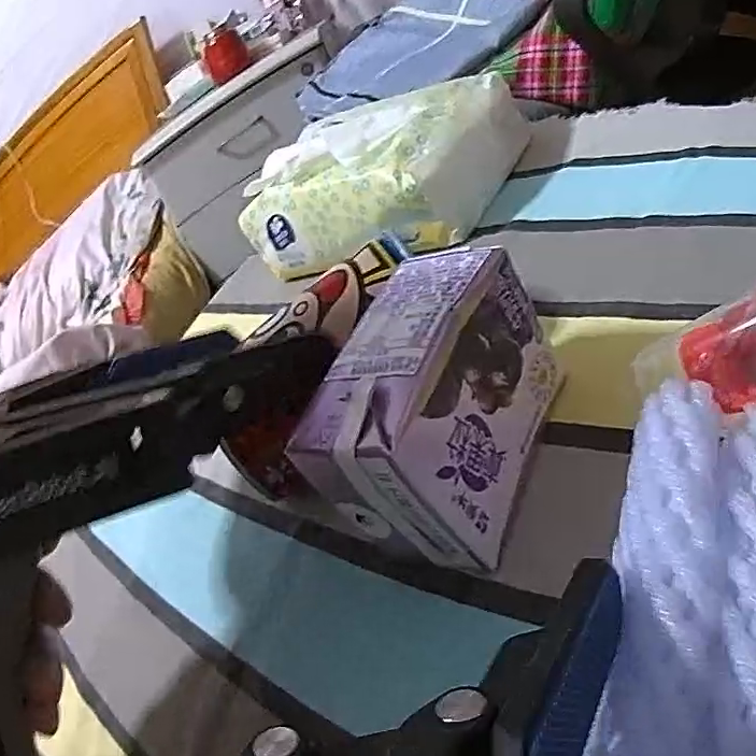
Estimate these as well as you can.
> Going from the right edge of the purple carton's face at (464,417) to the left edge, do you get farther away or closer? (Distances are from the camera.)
closer
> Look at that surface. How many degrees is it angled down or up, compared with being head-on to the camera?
up by 7°
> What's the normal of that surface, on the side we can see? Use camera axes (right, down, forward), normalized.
x=0.70, y=-0.10, z=-0.71
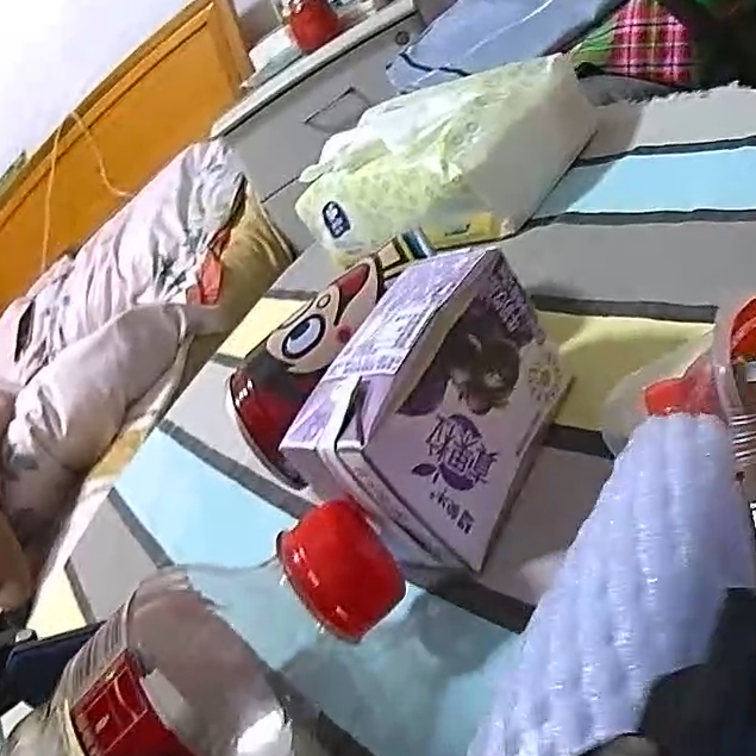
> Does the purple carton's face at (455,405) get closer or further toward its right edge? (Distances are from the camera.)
further
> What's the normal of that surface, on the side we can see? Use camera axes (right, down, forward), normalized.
x=0.57, y=-0.06, z=-0.82
